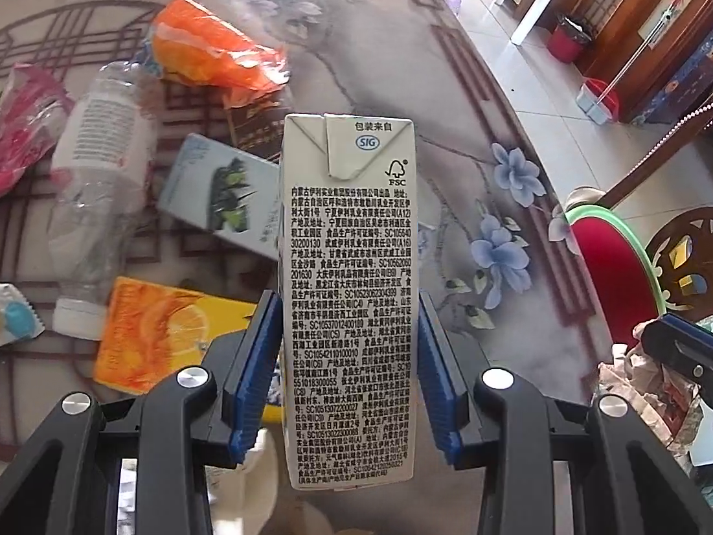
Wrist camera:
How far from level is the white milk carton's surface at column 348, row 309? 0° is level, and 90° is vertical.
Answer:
25°
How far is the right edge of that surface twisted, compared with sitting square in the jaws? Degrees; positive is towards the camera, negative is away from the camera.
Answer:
-9
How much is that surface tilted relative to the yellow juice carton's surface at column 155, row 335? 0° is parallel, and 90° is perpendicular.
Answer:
24°
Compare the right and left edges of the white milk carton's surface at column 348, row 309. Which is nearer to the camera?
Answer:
the left edge
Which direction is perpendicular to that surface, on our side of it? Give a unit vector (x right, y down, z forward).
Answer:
[0.20, 0.04, -0.98]
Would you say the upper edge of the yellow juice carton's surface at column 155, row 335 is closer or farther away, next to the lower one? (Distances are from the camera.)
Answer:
farther away
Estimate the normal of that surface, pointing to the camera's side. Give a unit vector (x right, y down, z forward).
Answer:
[0.30, -0.35, -0.89]
